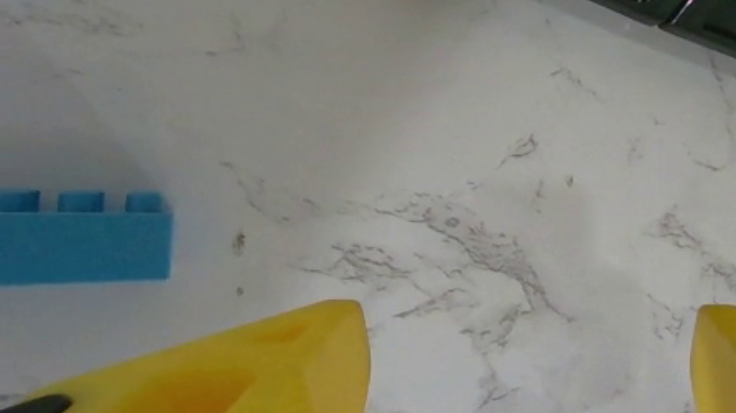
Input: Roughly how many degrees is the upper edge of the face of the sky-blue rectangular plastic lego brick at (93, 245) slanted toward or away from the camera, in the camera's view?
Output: 6° toward
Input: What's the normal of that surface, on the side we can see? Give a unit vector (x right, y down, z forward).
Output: [0.26, 0.06, -0.96]
